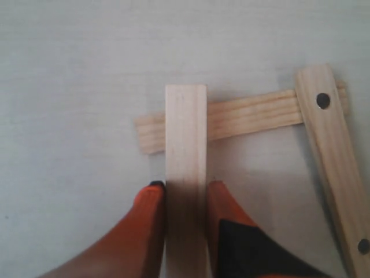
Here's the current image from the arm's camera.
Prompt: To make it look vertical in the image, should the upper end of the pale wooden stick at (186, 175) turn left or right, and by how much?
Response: 0 deg

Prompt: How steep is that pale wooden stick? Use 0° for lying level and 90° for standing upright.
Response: 3 deg

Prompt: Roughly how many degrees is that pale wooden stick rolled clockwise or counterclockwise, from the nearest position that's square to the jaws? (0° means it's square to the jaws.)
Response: 0 deg

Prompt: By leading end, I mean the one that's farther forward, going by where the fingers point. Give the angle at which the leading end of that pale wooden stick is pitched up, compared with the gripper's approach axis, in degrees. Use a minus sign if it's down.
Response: 67

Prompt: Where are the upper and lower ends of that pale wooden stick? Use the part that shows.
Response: (186, 85) and (186, 277)

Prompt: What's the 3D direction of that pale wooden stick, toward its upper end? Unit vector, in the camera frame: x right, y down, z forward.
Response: [0.00, -1.00, 0.00]

